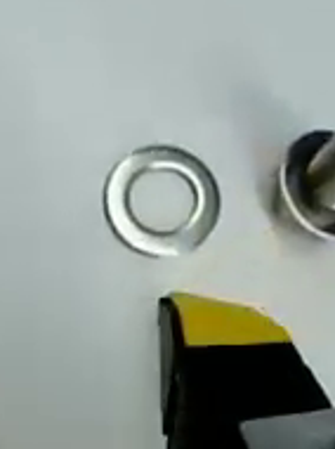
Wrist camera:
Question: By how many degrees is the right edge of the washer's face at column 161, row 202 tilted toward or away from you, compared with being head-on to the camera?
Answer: 9 degrees away from me

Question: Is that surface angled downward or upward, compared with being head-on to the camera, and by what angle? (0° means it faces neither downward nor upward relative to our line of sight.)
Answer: 20 degrees upward

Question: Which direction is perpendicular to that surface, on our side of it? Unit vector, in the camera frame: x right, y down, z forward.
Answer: (0.16, -0.29, -0.94)

